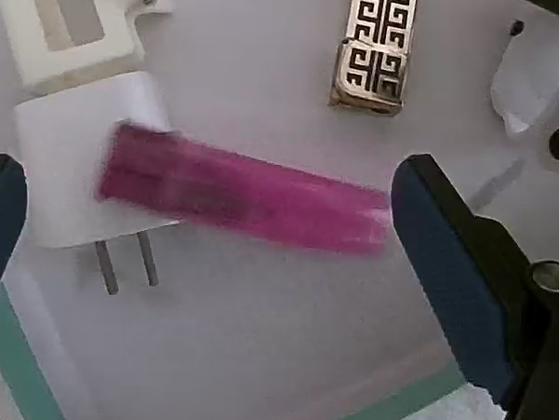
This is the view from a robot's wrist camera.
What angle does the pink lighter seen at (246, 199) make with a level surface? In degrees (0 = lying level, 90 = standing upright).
20 degrees
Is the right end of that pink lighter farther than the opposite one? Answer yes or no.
Yes
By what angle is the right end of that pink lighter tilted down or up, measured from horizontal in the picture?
Down by 15 degrees
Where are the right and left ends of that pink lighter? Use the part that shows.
(387, 234) and (107, 156)
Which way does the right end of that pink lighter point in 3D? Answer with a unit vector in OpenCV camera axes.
[0.90, 0.25, 0.35]
